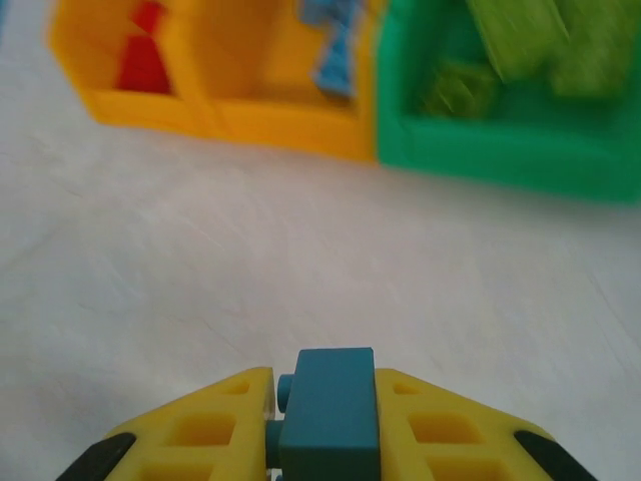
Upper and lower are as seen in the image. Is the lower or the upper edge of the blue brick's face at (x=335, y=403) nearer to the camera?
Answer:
Lower.
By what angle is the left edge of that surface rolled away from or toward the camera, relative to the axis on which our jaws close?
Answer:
Away by 5 deg.
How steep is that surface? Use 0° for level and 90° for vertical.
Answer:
63 deg.
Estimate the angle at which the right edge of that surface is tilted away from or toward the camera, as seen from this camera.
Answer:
Toward by 6 deg.
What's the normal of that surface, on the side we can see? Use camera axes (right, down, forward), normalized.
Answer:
x=-0.10, y=-0.94, z=-0.34
